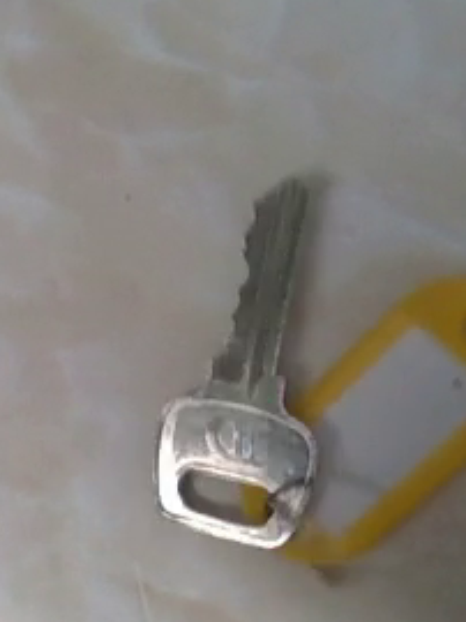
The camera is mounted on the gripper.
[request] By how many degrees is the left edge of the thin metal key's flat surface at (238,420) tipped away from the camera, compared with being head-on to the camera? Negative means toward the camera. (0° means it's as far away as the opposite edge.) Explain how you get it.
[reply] Normal (right, down, forward): [-0.15, -0.07, -0.99]
Result: 8
